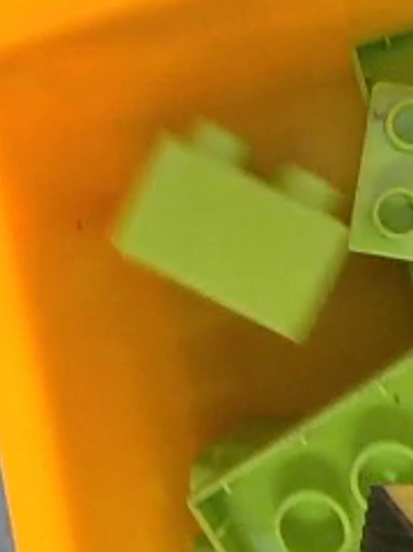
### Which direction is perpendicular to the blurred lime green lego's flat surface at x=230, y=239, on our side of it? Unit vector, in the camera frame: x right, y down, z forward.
(-0.16, 0.04, -0.99)

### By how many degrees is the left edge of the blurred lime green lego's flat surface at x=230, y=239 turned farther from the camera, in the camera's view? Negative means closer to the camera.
8

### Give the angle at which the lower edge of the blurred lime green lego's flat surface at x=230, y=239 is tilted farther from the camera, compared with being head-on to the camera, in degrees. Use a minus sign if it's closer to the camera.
0

